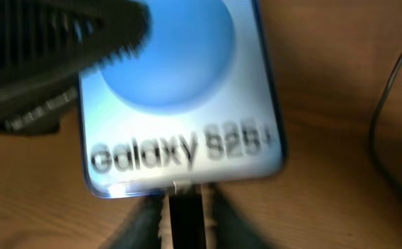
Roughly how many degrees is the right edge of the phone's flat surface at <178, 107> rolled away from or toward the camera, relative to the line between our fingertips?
8 deg toward
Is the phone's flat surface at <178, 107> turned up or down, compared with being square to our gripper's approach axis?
Up
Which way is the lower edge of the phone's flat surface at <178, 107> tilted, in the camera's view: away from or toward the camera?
Toward
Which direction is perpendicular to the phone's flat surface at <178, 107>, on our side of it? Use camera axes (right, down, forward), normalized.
[-0.04, -0.07, -1.00]
